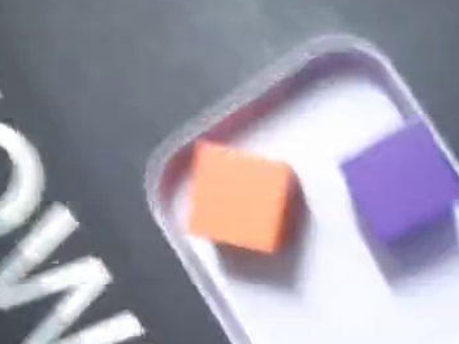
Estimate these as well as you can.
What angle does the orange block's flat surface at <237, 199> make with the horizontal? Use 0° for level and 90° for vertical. 1°.
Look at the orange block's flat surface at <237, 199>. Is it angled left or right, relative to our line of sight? Left.
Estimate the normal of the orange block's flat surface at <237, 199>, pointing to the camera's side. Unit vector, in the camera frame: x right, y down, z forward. [-0.22, -0.15, -0.96]
